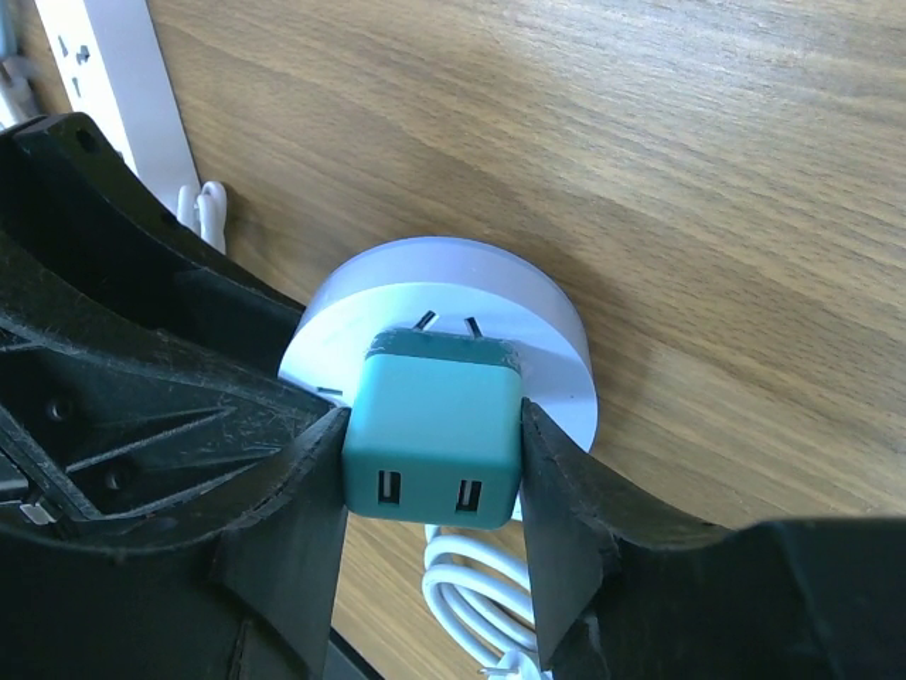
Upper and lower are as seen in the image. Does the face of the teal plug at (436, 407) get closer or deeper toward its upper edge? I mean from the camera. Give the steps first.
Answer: Normal (right, down, forward): [0.09, -0.72, -0.69]
Result: Deeper
